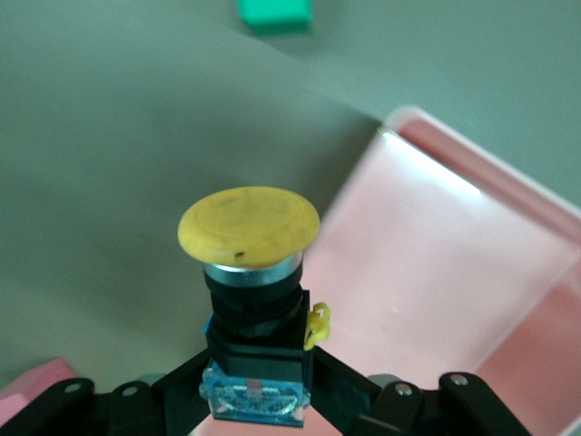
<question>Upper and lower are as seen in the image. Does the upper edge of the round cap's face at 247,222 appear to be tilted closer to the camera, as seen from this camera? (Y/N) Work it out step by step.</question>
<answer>Normal (right, down, forward): [0.00, -0.82, -0.57]
Result: N</answer>
